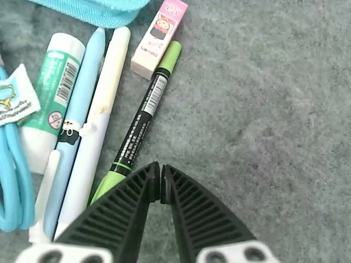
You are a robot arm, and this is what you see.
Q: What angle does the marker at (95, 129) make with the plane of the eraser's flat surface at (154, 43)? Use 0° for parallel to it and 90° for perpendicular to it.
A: 1 deg
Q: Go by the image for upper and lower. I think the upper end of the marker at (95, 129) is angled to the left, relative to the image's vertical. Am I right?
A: No
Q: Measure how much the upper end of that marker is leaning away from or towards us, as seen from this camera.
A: Away from us by 14 deg
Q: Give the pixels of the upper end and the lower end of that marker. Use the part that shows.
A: (124, 26) and (64, 239)
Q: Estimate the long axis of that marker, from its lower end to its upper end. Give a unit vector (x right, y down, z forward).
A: [0.18, -0.95, 0.26]
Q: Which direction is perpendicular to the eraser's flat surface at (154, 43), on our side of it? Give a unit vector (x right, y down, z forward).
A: [0.23, -0.23, -0.95]
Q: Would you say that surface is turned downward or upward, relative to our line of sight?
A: Upward
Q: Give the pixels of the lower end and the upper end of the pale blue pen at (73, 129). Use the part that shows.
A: (44, 238) and (100, 27)
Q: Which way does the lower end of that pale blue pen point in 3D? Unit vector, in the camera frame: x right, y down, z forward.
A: [-0.13, 0.95, -0.29]
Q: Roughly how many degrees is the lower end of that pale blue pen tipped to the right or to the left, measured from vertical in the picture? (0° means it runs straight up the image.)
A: To the left by 15 deg
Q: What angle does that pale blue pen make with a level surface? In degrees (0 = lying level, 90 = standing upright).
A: 0 deg
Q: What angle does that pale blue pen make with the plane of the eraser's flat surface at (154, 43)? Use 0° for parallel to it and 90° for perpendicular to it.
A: 1 deg
